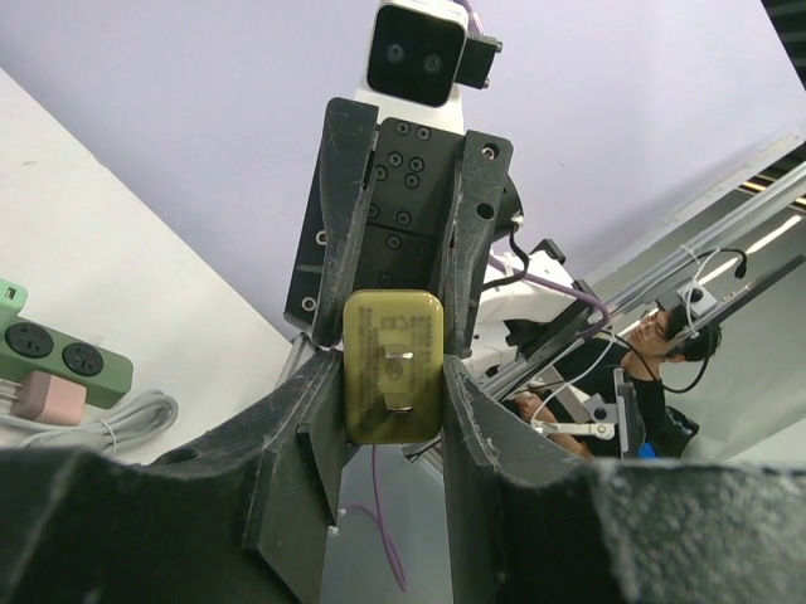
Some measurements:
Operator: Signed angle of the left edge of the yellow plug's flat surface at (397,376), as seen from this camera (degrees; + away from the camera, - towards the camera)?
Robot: -2
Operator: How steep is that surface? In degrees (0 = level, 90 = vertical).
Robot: 76°
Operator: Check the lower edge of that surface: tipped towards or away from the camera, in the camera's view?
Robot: away
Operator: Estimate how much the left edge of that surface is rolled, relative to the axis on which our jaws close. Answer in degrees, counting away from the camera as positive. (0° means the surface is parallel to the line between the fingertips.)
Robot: -4
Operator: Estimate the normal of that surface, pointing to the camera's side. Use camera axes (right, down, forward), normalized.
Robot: [0.04, 0.09, -1.00]
